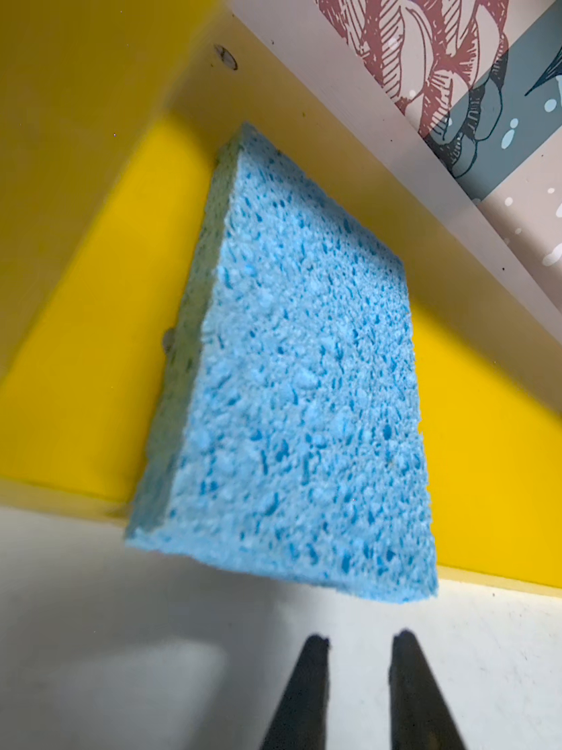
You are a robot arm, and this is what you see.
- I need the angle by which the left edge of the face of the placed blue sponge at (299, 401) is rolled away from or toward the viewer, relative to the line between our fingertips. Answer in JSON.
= {"direction": "toward", "degrees": 45}
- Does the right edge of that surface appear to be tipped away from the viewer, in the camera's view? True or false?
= true
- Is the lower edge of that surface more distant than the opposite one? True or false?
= false
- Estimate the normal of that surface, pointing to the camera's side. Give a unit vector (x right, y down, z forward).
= [0.60, -0.43, -0.67]
